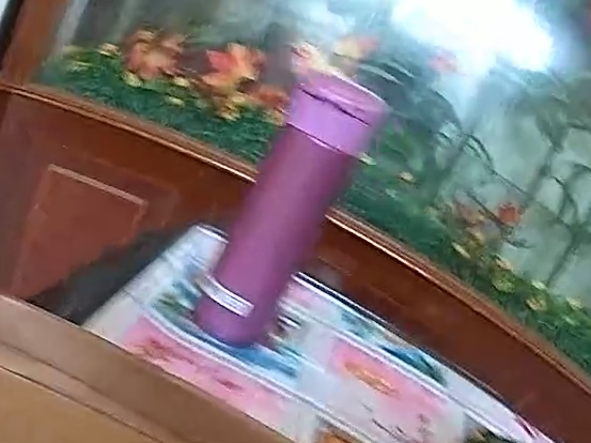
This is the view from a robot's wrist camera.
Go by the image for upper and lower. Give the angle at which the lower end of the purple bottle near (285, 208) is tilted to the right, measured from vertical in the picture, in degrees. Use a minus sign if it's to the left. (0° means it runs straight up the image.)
-26
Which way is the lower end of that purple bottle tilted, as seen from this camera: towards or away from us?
Away
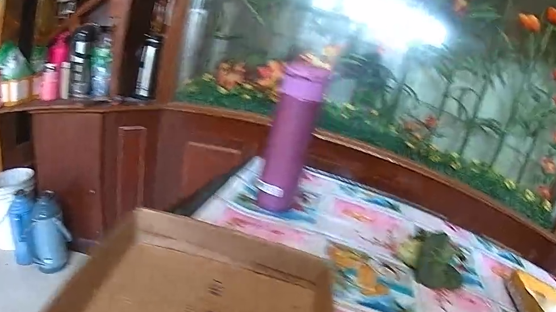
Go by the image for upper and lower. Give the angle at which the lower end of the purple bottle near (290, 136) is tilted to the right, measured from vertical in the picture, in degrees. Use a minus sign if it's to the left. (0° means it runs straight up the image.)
-15
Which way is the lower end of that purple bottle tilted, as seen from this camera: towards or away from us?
Away
